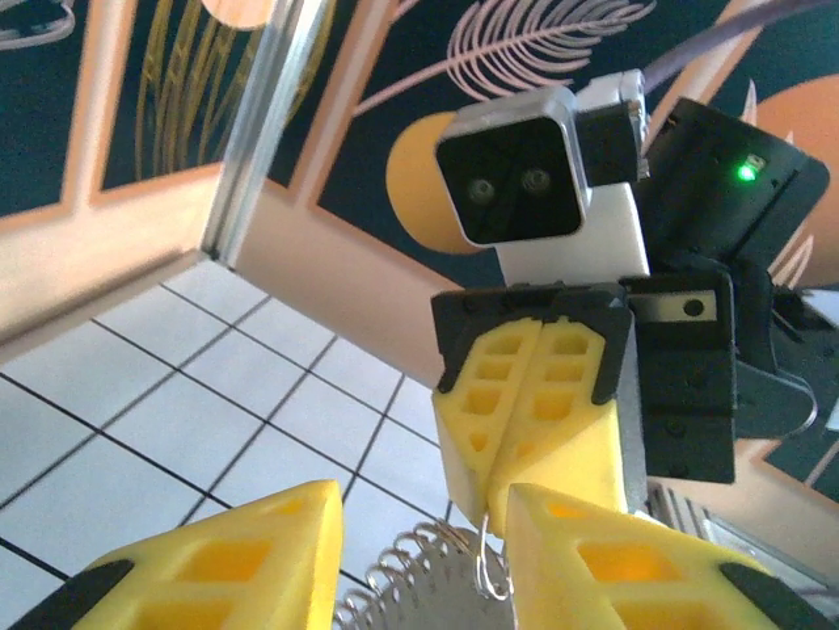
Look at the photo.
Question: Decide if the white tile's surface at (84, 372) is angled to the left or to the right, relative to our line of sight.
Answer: To the right

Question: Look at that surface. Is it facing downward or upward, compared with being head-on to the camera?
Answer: Upward

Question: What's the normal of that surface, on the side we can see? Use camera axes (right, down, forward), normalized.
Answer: (0.45, -0.77, -0.45)

